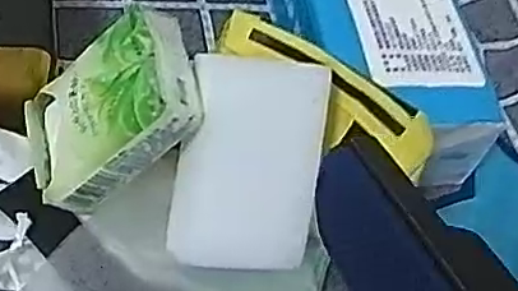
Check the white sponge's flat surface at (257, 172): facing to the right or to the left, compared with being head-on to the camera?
to the right
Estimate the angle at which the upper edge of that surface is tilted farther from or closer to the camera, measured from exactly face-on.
5 degrees closer to the camera
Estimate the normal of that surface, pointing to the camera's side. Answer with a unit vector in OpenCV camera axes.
x=0.31, y=0.05, z=-0.95
